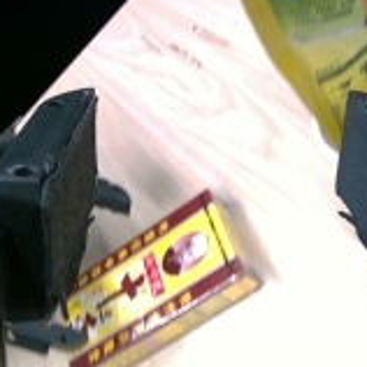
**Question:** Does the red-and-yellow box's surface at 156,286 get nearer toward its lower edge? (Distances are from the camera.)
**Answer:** yes

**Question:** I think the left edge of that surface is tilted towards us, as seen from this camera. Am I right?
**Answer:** no

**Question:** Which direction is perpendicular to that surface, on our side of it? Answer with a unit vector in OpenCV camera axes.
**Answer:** x=-0.54, y=-0.40, z=-0.74

